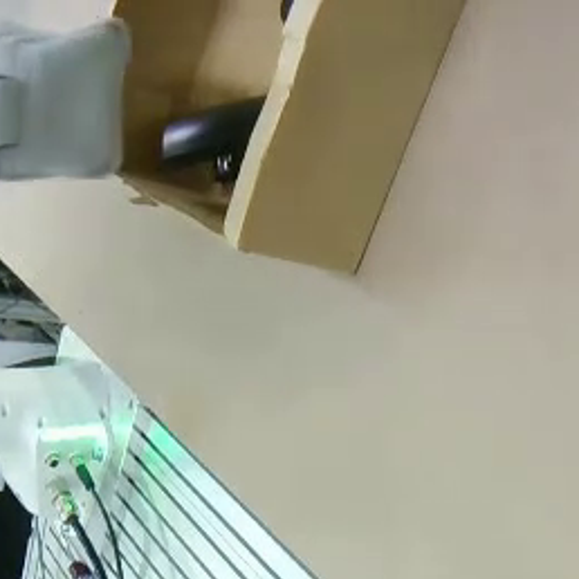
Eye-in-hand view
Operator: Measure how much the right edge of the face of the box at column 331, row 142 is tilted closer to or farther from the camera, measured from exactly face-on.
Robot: 37° farther
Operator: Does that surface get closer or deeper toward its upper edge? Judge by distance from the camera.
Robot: Closer
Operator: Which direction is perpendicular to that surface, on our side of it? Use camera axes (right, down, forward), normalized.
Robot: [0.55, 0.37, -0.75]
